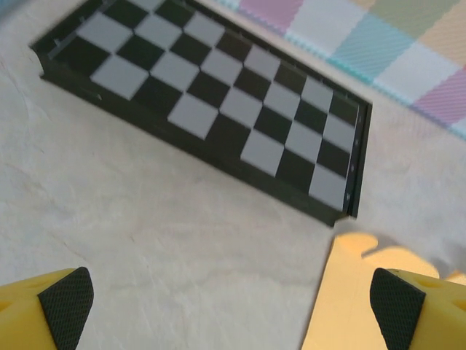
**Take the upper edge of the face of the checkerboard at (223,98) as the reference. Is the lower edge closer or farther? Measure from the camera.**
closer

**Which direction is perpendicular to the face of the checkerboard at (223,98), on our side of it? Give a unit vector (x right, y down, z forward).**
[0.33, -0.40, -0.86]

